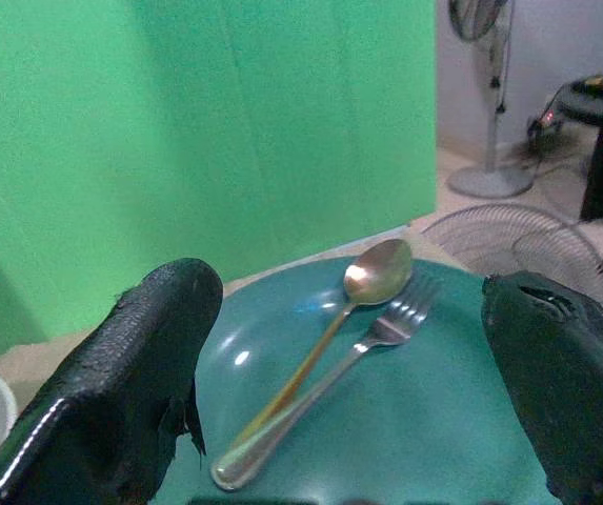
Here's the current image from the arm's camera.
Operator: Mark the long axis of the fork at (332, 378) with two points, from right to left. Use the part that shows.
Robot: (438, 282) and (215, 483)
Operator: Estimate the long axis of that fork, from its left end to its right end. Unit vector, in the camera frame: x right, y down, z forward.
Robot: [0.74, -0.50, 0.45]
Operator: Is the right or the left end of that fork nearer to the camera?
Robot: left
